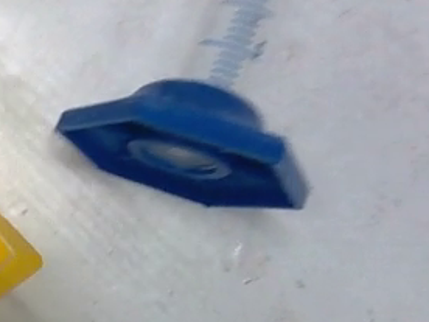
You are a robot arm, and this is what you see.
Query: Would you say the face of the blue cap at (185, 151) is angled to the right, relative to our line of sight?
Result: Nope.
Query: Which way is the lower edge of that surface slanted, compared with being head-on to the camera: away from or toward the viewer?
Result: Away.
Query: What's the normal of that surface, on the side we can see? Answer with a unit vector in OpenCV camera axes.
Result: x=-0.25, y=0.84, z=-0.49
